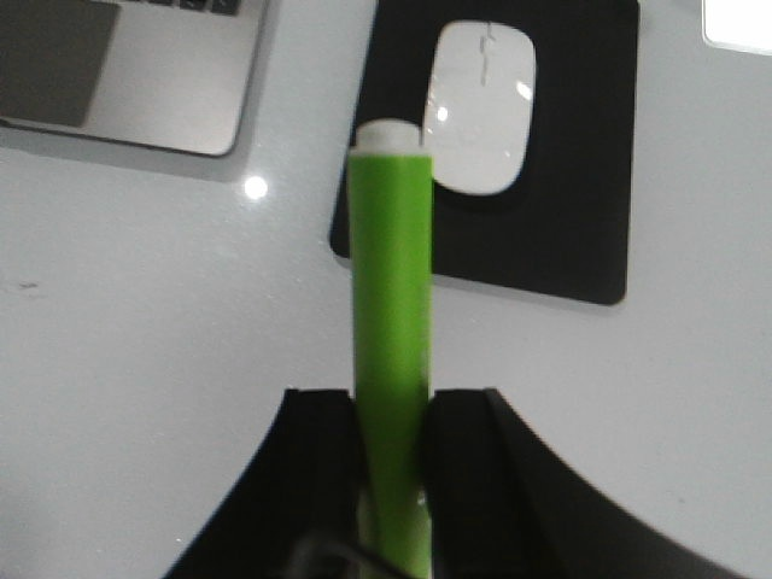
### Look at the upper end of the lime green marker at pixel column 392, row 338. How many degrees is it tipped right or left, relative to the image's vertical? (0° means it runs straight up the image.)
0°

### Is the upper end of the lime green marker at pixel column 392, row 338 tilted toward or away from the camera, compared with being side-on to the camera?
Toward

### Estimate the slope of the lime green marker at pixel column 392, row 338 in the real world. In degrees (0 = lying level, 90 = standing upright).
32°

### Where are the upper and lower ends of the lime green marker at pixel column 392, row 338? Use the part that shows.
column 390, row 119 and column 394, row 577

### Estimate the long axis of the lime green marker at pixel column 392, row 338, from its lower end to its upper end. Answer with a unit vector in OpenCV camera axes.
[-0.01, -0.96, -0.27]

